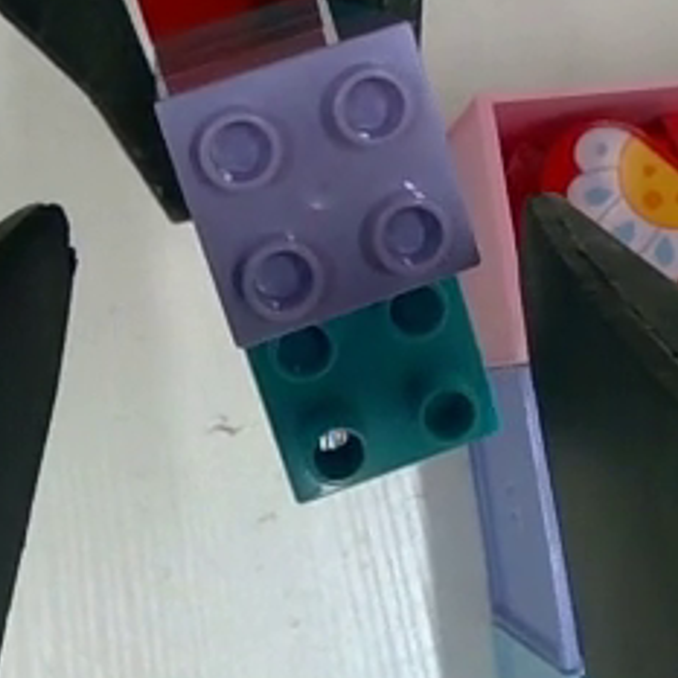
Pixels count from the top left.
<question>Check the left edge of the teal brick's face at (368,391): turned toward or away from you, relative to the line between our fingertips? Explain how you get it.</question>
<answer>Normal (right, down, forward): [0.19, 0.44, -0.88]
Line between the fingertips: [1.00, -0.01, -0.01]
Result: toward</answer>
